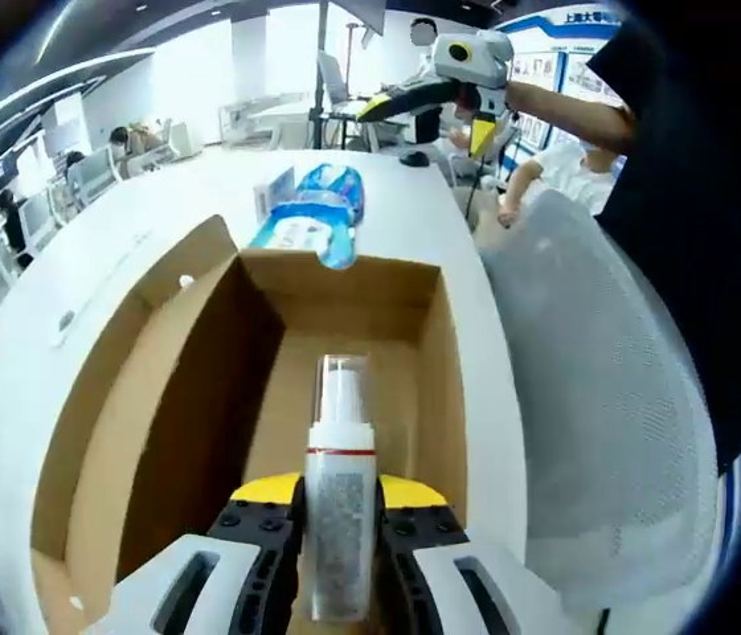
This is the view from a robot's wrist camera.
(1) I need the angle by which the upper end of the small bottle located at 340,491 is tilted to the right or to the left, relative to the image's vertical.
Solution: to the right by 1 degree
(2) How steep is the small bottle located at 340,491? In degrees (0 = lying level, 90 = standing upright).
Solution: 8 degrees
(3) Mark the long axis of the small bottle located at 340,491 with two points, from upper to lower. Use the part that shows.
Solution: 342,356 and 338,622
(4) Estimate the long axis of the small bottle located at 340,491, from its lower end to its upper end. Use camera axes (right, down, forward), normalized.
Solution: x=-0.04, y=-0.83, z=0.56
